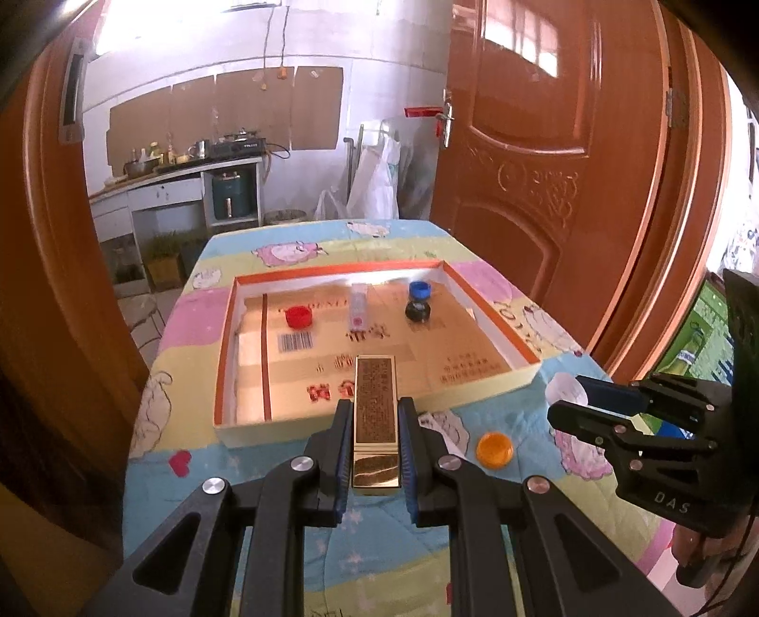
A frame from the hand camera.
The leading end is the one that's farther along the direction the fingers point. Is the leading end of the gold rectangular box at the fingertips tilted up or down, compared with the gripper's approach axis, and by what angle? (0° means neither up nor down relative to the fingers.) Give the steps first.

Ends: upper (376, 354); lower (376, 494)
Axis, lower to upper (right, down, forward): (-0.01, -0.76, 0.65)
Fingers: (-0.02, -0.19, 0.98)
Result: 39° up

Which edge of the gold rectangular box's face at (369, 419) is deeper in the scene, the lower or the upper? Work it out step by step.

Normal (right, down, forward): (0.02, -0.66, -0.76)
Result: upper

